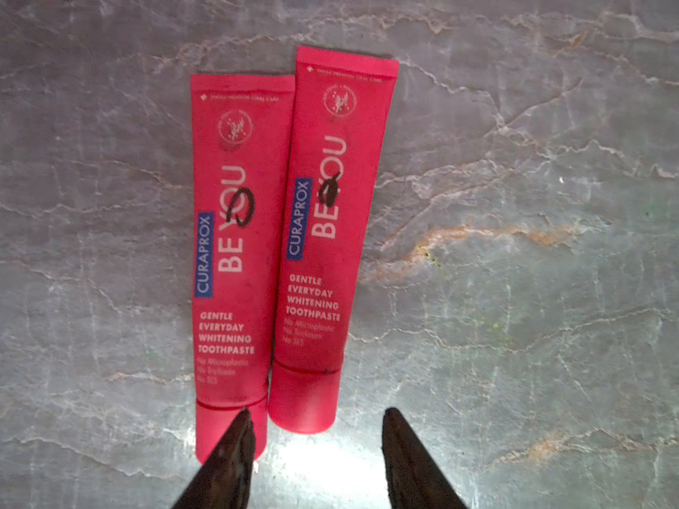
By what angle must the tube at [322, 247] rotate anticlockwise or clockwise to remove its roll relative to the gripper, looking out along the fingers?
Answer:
turn it 11° anticlockwise
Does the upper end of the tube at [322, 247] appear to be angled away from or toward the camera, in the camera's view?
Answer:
away
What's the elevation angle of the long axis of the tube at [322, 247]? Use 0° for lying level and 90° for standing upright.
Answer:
9°
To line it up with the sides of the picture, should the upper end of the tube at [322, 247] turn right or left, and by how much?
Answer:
turn it 8° left
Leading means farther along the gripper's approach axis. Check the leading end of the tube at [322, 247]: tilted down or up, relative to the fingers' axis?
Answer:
up
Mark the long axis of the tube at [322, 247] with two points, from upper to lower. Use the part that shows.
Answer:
[350, 53] and [296, 432]
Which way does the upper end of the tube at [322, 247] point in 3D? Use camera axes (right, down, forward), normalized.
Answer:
(0.14, -0.98, 0.15)
